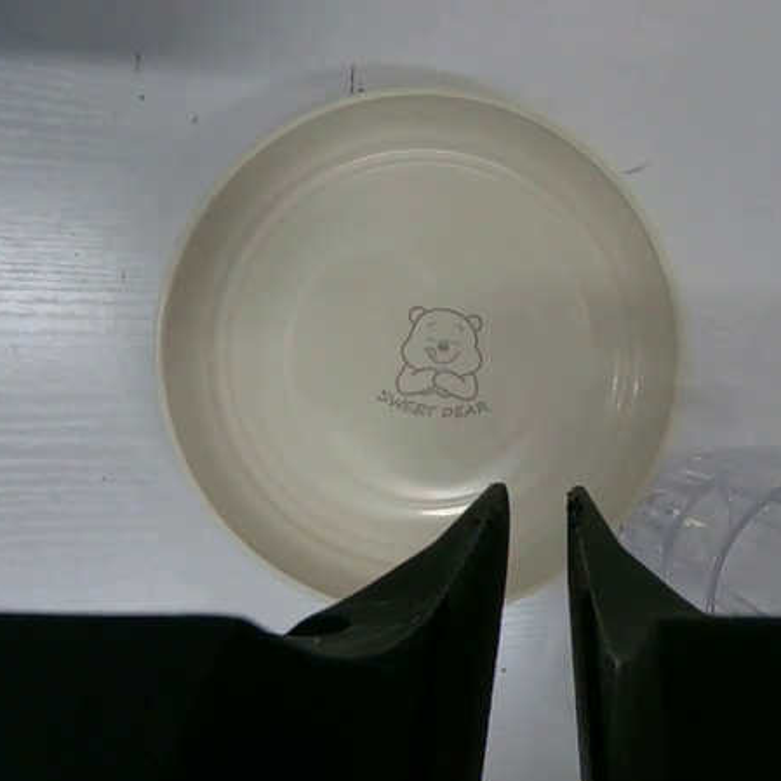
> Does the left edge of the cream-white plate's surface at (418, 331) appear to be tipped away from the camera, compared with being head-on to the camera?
No
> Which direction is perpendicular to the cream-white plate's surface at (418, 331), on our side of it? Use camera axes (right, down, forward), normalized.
[0.14, 0.11, -0.98]
